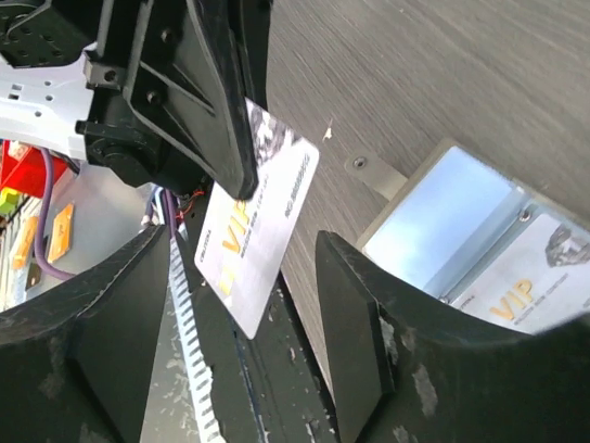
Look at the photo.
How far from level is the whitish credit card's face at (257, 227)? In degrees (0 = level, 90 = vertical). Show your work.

Normal (right, down, forward): (-0.76, 0.06, -0.65)
Up: (-0.62, -0.31, -0.72)
Result: 23 degrees

